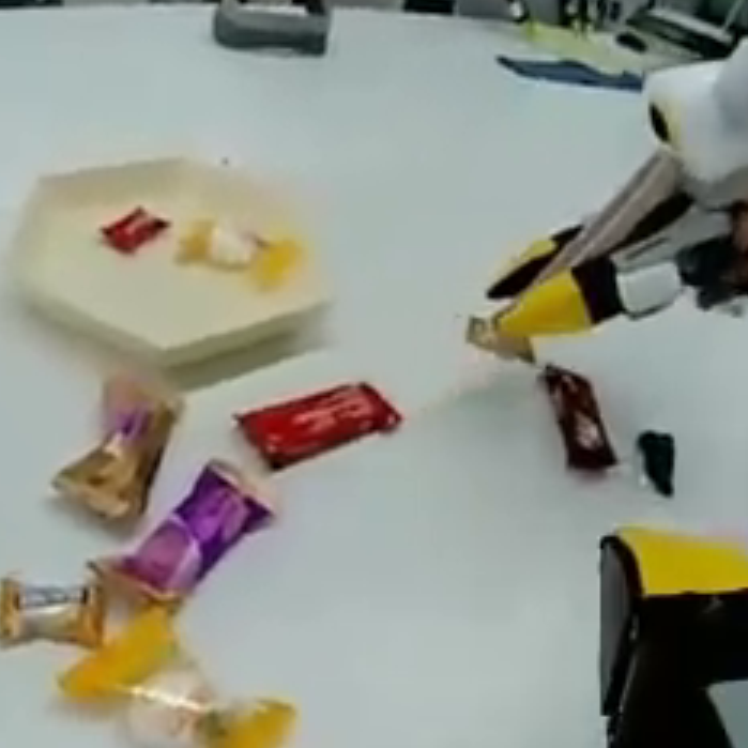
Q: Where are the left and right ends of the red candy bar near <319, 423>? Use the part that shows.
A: <244, 445> and <395, 398>
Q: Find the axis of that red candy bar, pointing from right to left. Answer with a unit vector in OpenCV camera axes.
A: x=-0.77, y=0.23, z=-0.59
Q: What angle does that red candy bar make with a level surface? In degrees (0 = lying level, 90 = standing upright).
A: 2°.
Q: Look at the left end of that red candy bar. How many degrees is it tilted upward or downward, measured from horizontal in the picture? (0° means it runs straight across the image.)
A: Down by 17°.
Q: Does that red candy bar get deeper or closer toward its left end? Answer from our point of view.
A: Closer.
